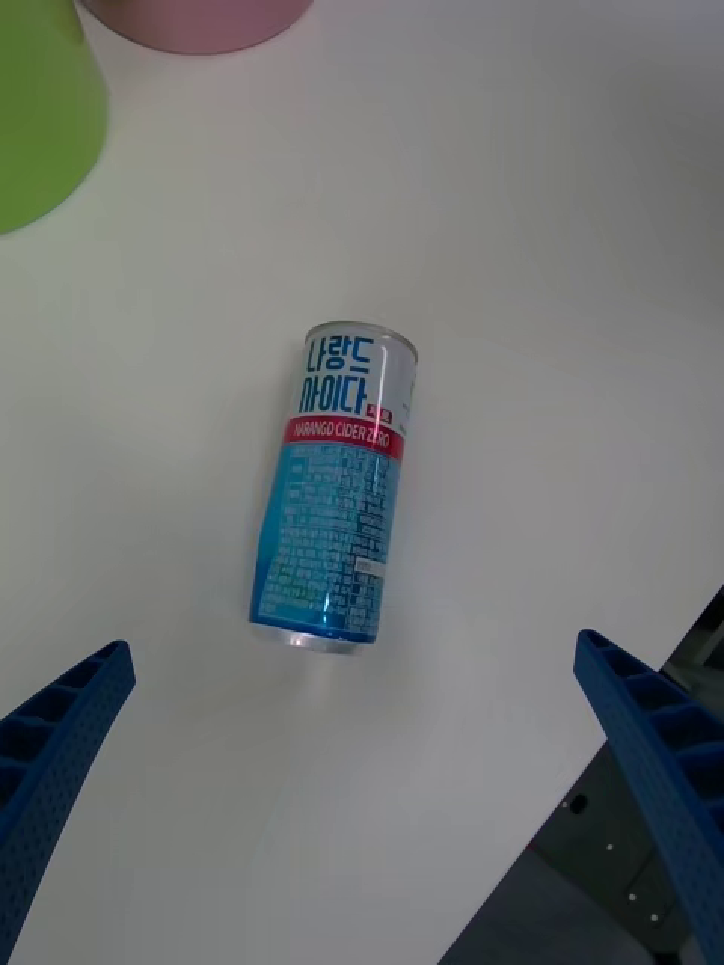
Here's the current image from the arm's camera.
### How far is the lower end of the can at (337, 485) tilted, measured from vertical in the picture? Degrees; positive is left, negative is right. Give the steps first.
Ends: lower (306, 648); upper (367, 323)
Result: 11

